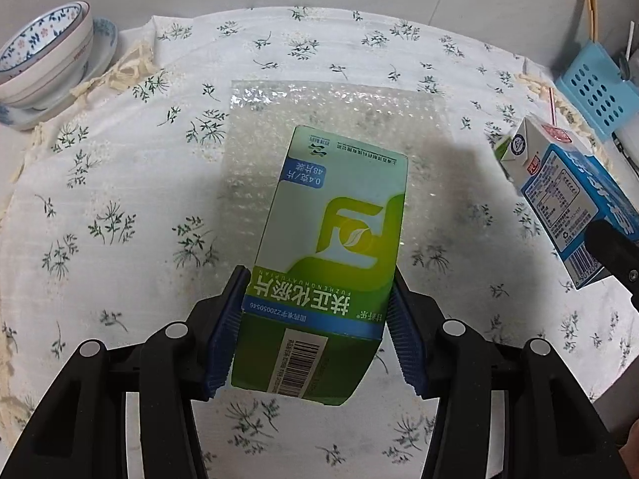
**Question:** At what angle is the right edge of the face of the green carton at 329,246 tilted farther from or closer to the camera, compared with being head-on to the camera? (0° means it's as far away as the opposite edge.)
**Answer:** 10° farther

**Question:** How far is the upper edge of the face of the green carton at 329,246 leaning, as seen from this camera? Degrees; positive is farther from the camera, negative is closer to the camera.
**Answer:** 12

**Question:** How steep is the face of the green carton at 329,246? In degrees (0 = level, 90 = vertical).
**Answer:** 6°

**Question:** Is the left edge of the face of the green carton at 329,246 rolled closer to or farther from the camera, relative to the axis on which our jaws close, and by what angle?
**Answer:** 6° closer

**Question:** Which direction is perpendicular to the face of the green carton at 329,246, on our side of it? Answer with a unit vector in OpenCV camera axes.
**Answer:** x=0.14, y=-0.23, z=-0.96

